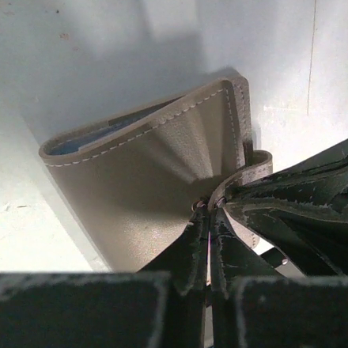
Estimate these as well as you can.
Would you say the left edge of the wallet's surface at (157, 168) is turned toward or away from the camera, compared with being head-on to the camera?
Toward
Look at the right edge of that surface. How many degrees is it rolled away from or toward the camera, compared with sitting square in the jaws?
29 deg away
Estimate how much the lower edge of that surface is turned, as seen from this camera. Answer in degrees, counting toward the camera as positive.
-29
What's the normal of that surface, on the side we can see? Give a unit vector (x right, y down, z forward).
x=0.40, y=0.47, z=-0.79
